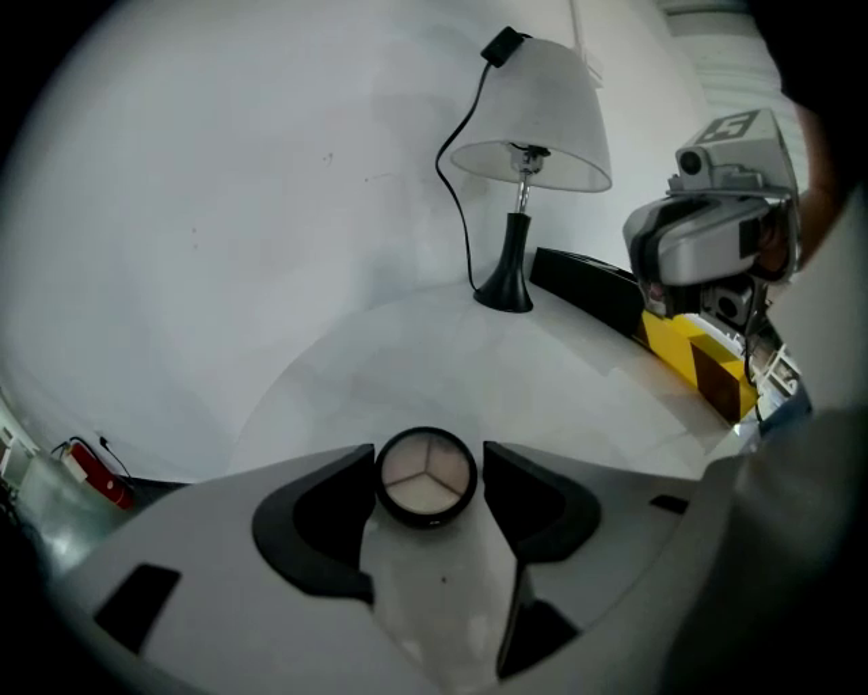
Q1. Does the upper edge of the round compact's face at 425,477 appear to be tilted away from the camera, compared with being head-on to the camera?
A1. Yes

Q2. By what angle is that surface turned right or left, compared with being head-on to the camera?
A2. 1 degree right

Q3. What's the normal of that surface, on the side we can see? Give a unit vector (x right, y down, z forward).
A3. x=0.04, y=-0.78, z=-0.63

